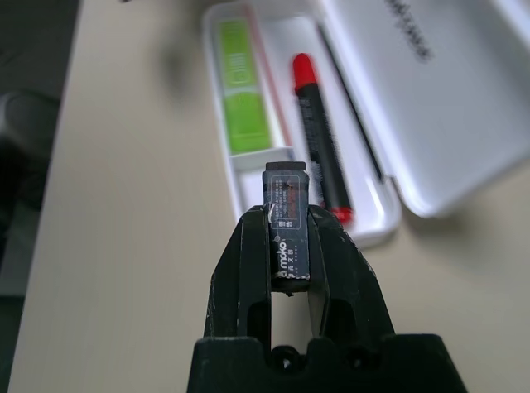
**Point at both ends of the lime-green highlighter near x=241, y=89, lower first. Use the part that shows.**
x=250, y=151 and x=231, y=20

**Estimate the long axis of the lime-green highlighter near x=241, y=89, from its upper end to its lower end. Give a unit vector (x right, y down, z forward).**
(0.14, 0.91, -0.39)

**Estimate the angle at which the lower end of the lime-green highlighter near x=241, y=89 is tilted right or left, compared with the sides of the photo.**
8 degrees right

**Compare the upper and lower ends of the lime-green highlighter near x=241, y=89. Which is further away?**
upper

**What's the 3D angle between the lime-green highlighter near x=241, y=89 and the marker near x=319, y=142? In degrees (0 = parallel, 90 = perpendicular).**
1 degree

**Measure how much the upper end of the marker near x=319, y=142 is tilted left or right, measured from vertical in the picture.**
14 degrees left

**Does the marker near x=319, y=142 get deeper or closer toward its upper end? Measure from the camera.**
deeper

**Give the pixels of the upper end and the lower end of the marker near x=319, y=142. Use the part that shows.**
x=298, y=54 and x=339, y=225

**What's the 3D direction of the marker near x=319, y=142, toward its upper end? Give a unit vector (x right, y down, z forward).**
(-0.13, -0.90, 0.41)

